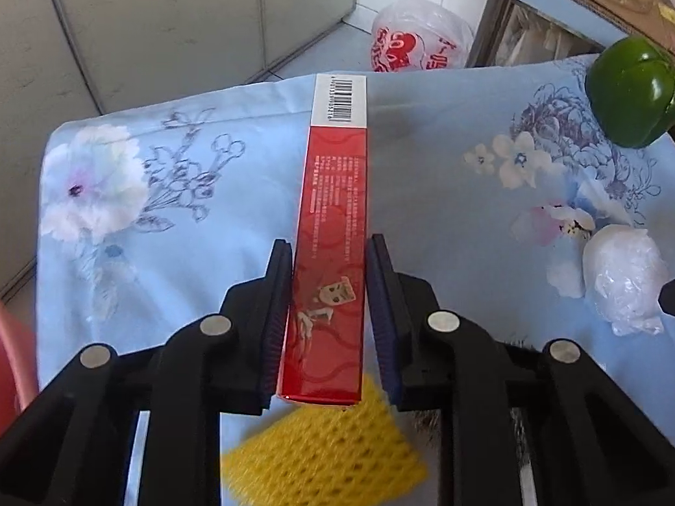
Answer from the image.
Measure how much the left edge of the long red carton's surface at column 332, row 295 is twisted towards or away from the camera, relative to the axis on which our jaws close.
Away from the camera by 6°.

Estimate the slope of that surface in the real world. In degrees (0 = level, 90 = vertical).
12°.

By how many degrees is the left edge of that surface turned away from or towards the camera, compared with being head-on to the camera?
Away from the camera by 5°.

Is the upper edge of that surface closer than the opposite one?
Nope.

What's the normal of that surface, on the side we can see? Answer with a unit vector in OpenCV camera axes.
[-0.08, -0.45, -0.89]

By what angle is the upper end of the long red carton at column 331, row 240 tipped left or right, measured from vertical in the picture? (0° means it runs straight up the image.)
Right by 3°.

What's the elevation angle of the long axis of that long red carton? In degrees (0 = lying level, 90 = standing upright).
6°.

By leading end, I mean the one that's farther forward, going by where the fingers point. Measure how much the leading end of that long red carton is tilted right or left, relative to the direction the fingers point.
Right by 3°.

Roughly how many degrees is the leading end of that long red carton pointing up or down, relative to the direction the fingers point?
Up by 33°.

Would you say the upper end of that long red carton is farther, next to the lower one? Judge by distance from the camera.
Yep.

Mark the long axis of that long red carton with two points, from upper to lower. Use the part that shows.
column 339, row 74 and column 323, row 405

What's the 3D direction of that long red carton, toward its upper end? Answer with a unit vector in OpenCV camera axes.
[0.03, -0.89, 0.45]

